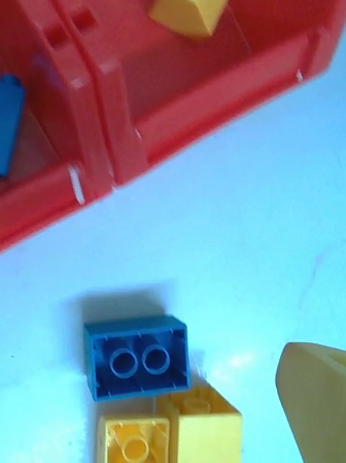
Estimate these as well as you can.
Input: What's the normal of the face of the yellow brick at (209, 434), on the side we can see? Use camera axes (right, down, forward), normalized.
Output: x=0.37, y=0.03, z=-0.93
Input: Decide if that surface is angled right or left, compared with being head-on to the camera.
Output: Right
